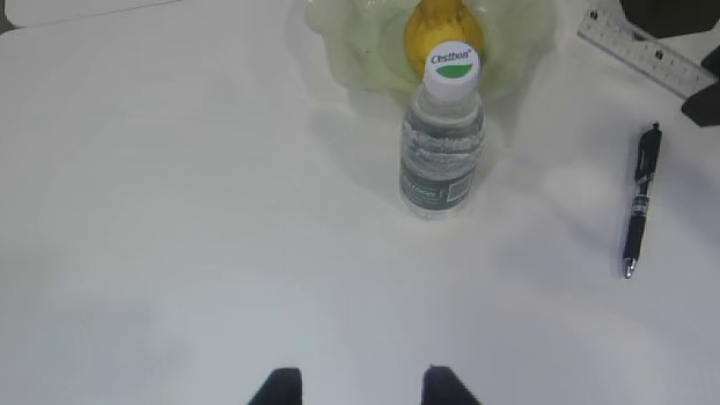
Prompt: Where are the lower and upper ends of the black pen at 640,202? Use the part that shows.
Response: 627,278 and 654,123

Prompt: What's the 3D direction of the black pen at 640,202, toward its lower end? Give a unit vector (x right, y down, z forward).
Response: (-0.30, 0.87, -0.40)

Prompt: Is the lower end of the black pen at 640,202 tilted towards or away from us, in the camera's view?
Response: towards

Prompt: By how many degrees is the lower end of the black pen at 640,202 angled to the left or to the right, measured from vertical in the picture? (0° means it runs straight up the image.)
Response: 10° left

